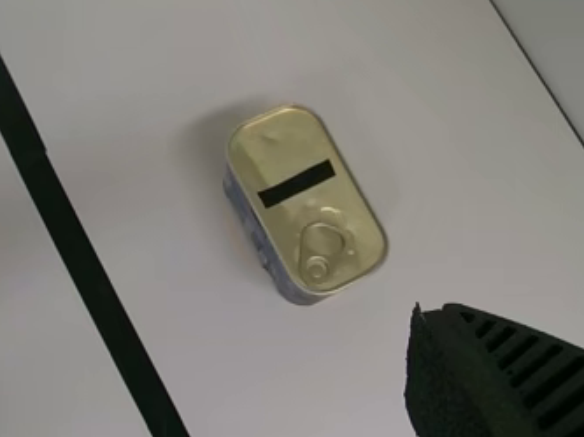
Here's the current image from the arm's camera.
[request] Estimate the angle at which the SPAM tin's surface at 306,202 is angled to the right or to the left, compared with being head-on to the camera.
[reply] 11 degrees to the right
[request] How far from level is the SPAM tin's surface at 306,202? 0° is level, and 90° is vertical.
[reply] 2 degrees
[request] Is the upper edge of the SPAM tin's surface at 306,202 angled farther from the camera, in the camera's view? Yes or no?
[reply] Yes
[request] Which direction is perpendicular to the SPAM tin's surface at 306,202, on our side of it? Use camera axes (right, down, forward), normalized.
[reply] x=0.16, y=-0.29, z=-0.94
